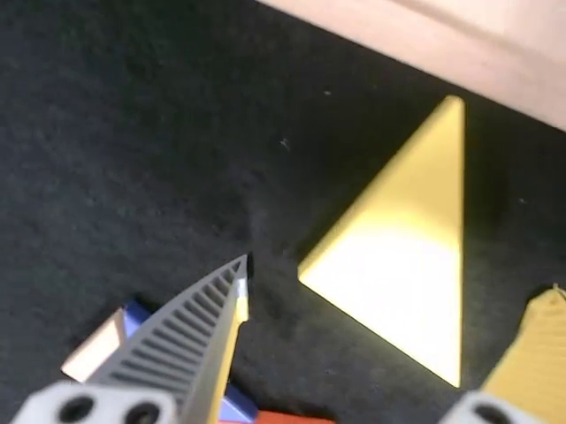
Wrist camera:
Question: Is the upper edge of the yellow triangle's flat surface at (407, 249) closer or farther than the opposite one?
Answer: Closer.

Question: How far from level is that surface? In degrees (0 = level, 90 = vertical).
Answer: 2°.

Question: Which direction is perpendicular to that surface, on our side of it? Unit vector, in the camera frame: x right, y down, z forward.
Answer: [-0.02, 0.42, -0.91]

